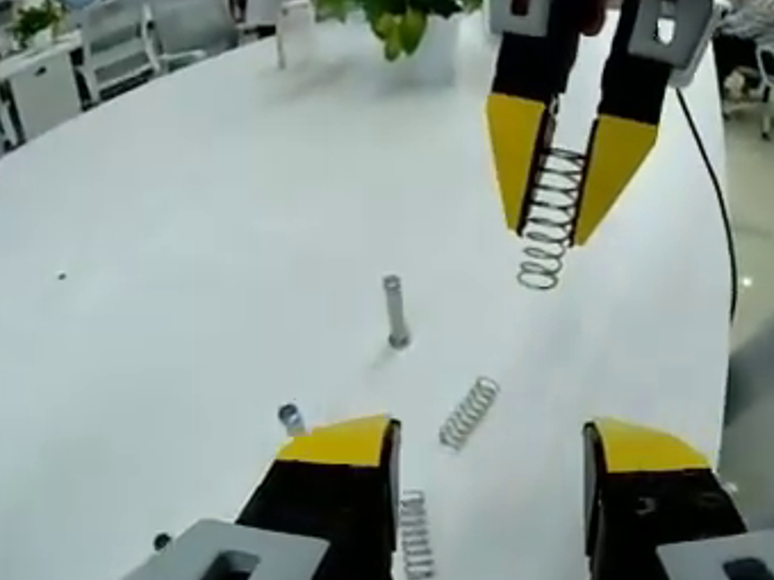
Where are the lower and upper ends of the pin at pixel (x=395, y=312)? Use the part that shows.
(x=401, y=349) and (x=390, y=275)
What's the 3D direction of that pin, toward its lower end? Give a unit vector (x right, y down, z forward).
(0.10, 0.73, 0.67)
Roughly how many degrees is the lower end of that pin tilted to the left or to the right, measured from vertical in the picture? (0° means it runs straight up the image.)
8 degrees right
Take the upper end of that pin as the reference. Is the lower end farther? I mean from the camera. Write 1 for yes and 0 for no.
1
